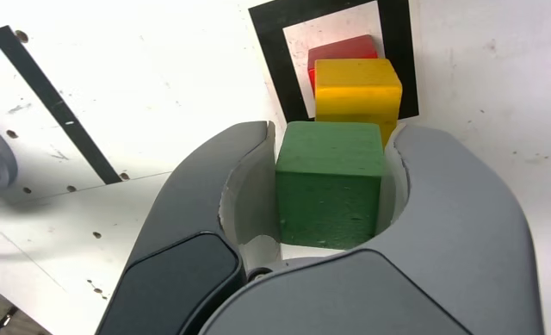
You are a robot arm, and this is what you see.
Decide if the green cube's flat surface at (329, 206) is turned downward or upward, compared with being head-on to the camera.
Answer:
Down.
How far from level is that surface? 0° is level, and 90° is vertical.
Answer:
9°.
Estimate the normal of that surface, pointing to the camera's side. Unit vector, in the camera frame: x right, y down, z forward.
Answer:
x=-0.15, y=0.49, z=-0.86
